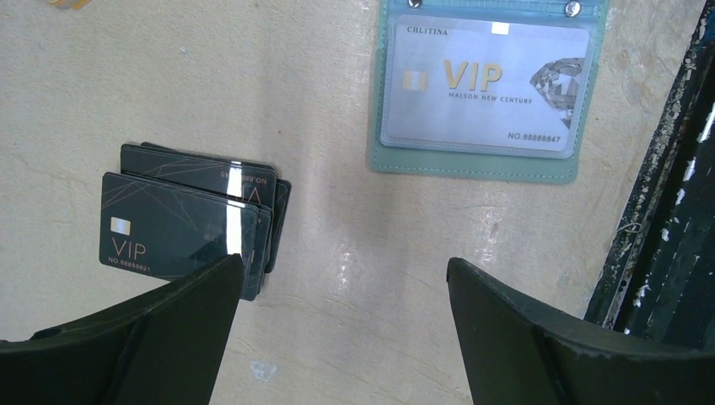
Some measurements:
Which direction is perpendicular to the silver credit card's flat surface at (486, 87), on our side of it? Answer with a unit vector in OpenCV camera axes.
(-0.06, 0.24, -0.97)

